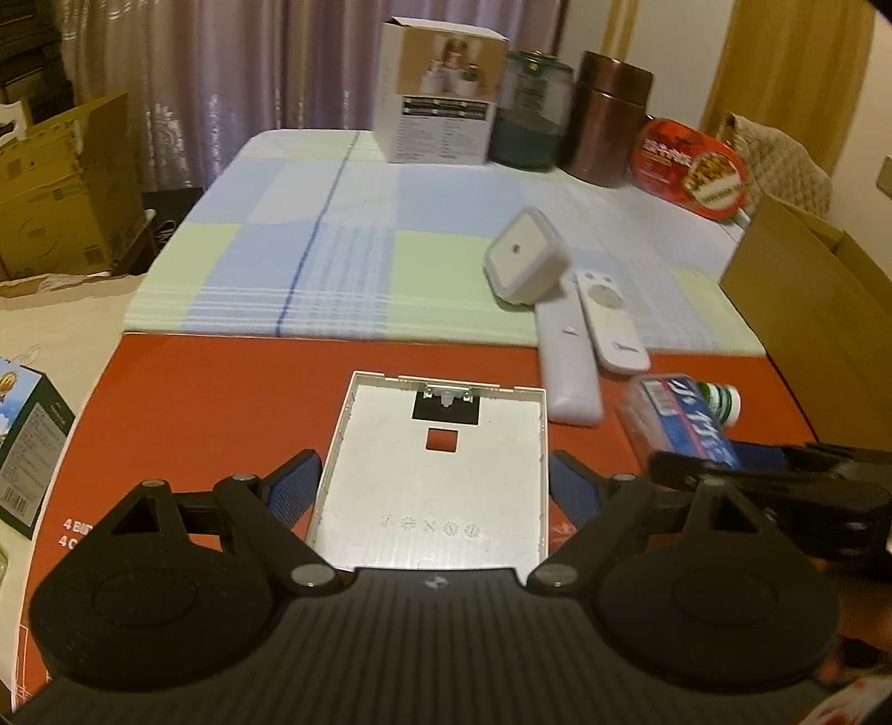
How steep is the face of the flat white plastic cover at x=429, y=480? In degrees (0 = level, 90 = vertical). 8°
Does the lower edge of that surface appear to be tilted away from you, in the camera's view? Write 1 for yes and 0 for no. 0
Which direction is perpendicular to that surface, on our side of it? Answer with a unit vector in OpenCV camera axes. (0.01, -0.66, -0.75)
